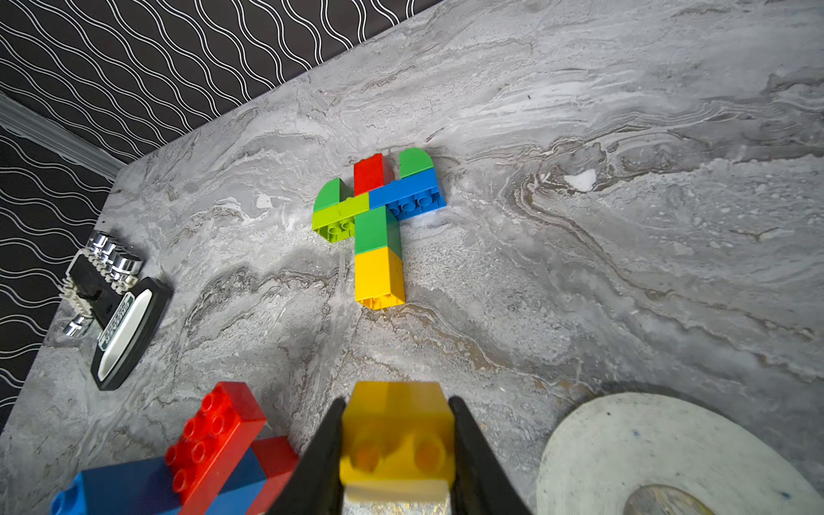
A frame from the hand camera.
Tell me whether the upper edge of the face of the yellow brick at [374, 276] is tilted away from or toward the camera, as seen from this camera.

Away

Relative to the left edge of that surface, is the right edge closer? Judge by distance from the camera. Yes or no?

Yes

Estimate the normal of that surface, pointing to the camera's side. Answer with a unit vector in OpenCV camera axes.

x=-0.37, y=-0.35, z=-0.86

